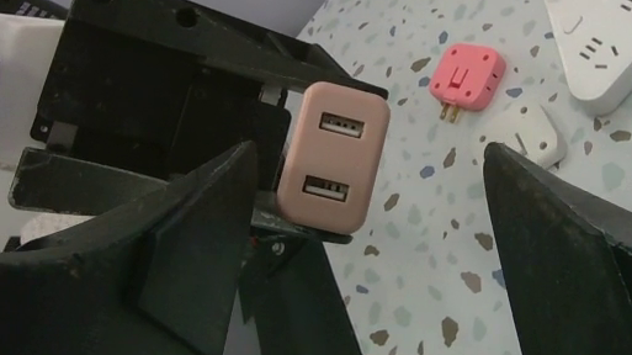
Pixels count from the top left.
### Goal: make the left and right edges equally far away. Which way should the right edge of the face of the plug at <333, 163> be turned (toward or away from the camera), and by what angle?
turn it away from the camera by 1°

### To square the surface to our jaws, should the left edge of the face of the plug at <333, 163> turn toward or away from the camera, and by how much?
turn it away from the camera by 4°

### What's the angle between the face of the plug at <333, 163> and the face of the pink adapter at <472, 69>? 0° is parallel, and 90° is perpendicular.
55°

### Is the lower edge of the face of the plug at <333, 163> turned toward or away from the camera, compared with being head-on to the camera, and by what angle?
away by 4°

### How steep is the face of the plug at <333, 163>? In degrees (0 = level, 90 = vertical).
55°

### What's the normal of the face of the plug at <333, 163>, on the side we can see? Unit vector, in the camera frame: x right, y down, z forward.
x=-0.06, y=0.10, z=-0.99

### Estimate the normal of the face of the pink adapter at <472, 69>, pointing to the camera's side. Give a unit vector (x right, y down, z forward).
x=-0.76, y=-0.32, z=-0.57

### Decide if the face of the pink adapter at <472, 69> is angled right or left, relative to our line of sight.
left

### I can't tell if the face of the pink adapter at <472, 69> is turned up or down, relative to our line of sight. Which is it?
up

